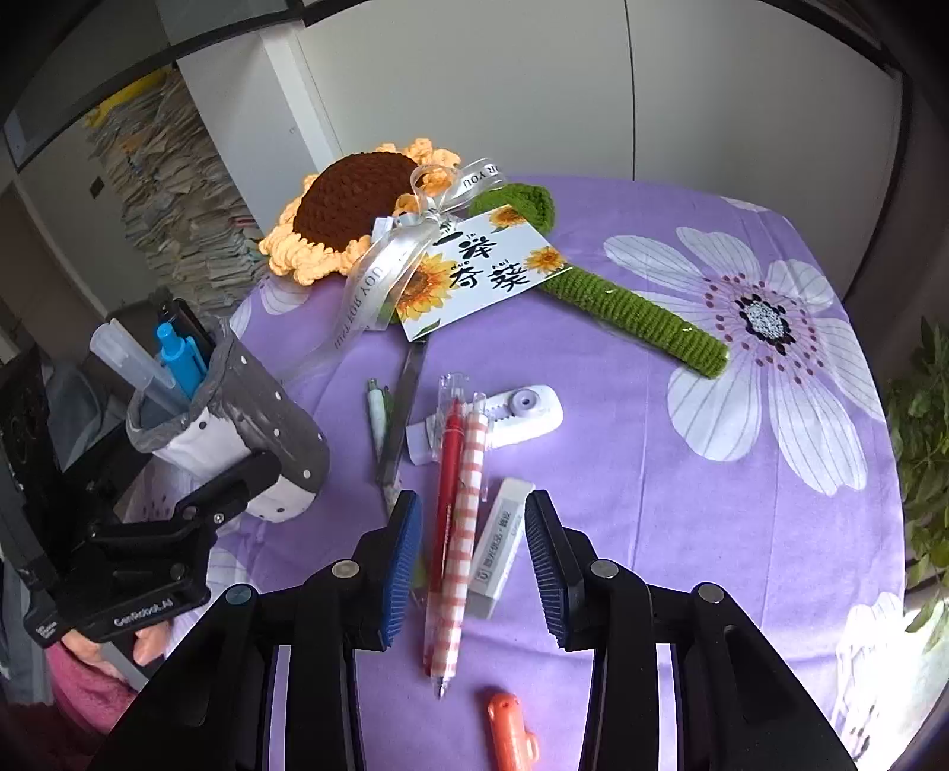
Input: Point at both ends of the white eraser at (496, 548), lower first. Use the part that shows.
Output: (475, 618) and (516, 478)
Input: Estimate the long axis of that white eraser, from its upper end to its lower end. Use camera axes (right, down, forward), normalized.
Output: (-0.29, 0.79, -0.54)
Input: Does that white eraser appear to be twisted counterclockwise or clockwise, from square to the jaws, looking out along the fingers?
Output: Clockwise.
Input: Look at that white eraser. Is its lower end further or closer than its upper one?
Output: Closer.
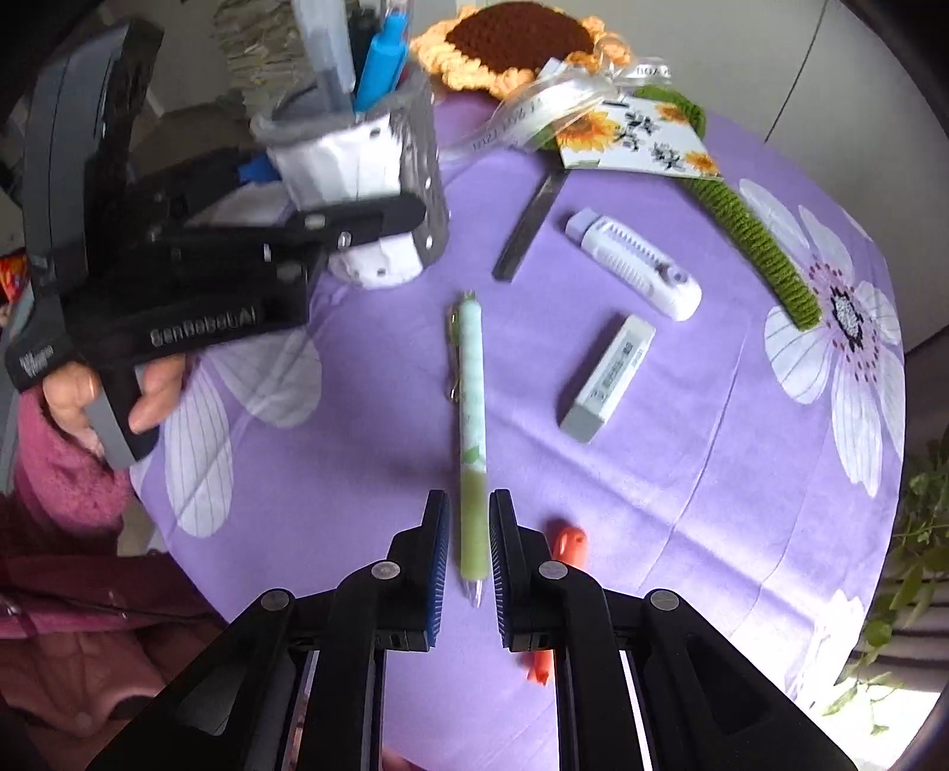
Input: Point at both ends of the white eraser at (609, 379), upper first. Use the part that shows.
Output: (644, 320) and (572, 437)
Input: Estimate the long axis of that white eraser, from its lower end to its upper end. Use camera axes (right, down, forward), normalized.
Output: (0.60, -0.76, 0.24)
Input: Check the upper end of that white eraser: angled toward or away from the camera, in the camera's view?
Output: Away from the camera.
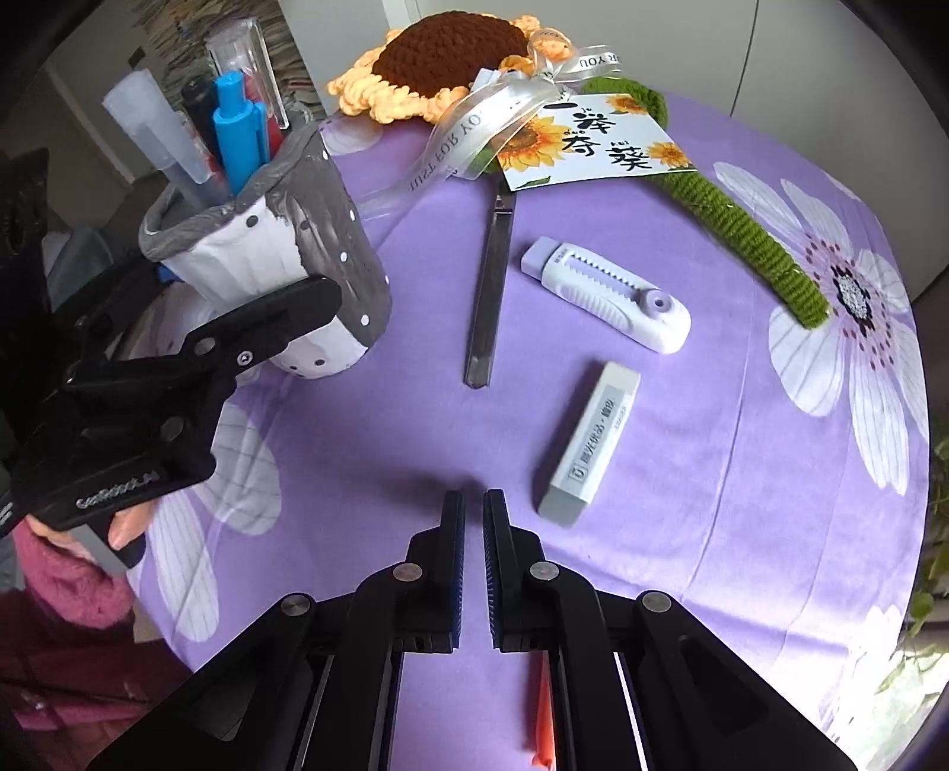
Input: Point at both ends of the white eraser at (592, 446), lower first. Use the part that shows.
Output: (555, 523) and (625, 366)
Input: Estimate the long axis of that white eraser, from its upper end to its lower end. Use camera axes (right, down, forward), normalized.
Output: (-0.48, 0.83, -0.29)
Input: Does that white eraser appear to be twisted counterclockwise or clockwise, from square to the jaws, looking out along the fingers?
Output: Clockwise.
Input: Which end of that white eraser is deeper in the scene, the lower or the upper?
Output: The upper end.
